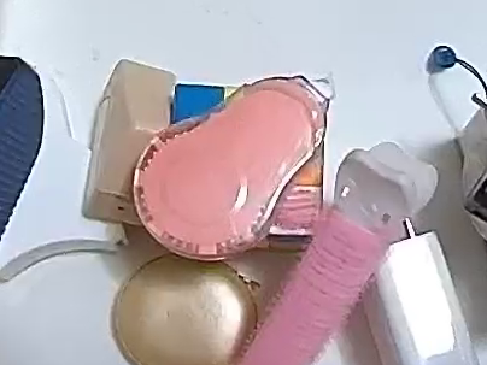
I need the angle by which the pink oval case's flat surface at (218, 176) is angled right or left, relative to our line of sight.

Left by 3 degrees.

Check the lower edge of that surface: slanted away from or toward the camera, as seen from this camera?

Toward.

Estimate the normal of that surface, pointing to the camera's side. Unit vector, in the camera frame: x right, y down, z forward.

(-0.02, -0.21, -0.98)

